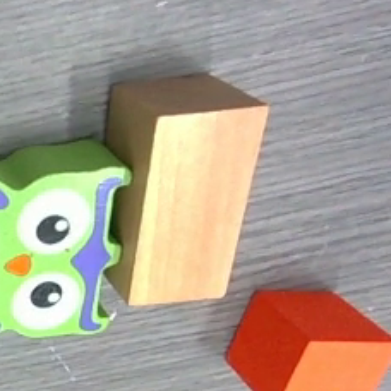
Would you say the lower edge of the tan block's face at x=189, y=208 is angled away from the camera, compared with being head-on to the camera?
Yep.
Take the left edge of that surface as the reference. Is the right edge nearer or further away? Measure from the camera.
Further away.
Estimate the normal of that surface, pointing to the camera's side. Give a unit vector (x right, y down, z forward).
x=0.45, y=0.42, z=-0.79
